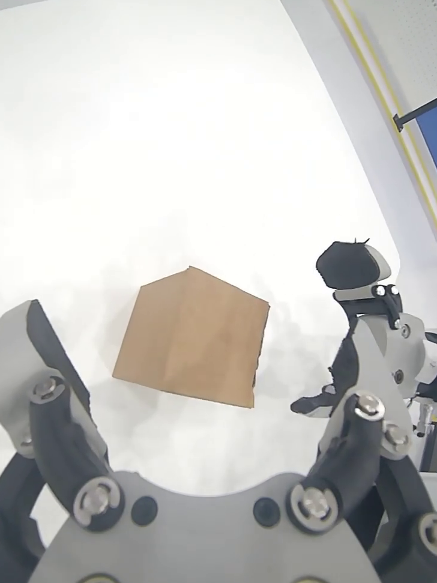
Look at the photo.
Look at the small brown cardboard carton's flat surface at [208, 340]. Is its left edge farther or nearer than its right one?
Nearer
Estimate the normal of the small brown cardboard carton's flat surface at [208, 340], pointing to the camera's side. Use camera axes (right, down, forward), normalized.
x=0.60, y=-0.12, z=-0.79
